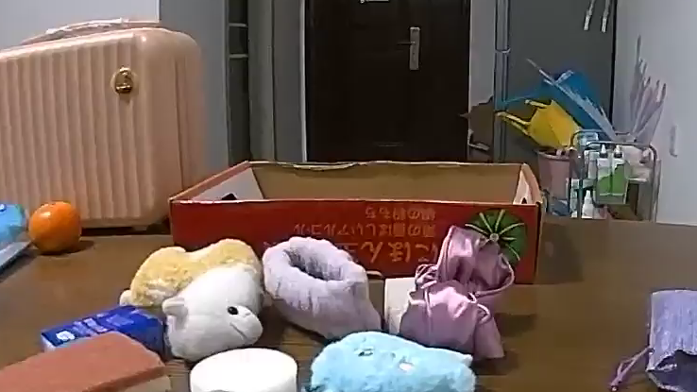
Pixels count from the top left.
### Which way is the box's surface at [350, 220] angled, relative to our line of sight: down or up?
Down.

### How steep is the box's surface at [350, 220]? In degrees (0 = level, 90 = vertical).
88 degrees.

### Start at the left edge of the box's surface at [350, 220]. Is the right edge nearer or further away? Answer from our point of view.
Nearer.

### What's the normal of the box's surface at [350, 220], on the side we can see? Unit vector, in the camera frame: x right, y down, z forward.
(-0.18, 0.23, -0.96)

